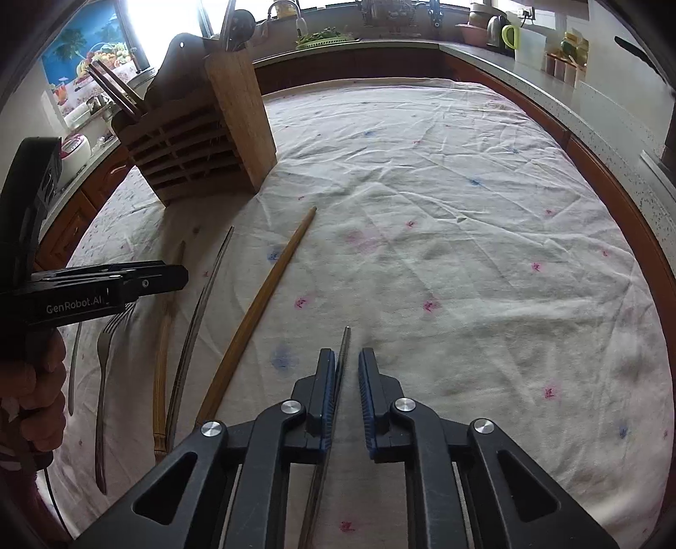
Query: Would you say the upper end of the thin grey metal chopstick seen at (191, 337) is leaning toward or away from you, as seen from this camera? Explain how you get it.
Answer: Ends: upper (233, 226); lower (167, 453)
Axis, lower to upper (right, down, forward): [0.10, -0.82, 0.56]
Result: away
